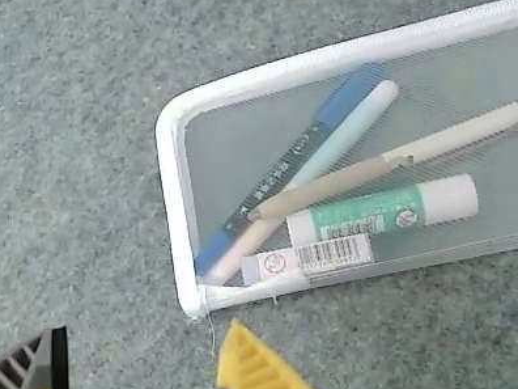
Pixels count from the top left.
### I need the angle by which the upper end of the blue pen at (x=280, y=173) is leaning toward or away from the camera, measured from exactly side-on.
16° away from the camera

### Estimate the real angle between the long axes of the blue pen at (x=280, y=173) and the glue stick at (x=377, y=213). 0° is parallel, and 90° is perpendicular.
40°

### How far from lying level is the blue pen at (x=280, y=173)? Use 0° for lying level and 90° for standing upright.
1°

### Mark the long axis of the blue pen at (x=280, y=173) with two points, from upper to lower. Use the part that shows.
(x=377, y=61) and (x=194, y=271)

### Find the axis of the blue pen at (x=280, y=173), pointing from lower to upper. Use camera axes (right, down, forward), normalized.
[0.62, -0.75, 0.22]

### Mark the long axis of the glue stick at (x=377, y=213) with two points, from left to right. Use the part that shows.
(x=288, y=230) and (x=477, y=194)

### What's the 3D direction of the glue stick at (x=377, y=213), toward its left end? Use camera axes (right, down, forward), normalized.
[-0.98, 0.20, -0.02]

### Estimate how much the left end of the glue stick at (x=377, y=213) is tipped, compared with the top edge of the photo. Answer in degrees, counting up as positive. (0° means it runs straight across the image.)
-11

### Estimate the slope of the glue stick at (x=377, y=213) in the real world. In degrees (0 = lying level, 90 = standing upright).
4°

